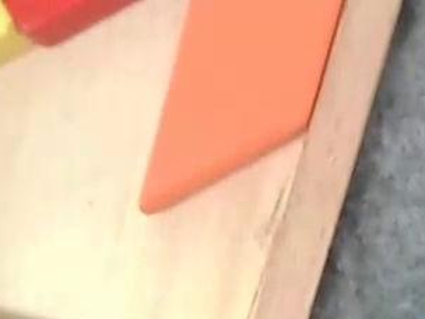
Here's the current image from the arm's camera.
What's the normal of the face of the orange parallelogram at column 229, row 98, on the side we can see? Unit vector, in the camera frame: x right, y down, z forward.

(-0.17, -0.12, -0.98)

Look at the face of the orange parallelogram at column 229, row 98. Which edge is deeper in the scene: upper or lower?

the upper edge

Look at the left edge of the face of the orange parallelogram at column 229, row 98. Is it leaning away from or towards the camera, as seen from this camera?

away from the camera

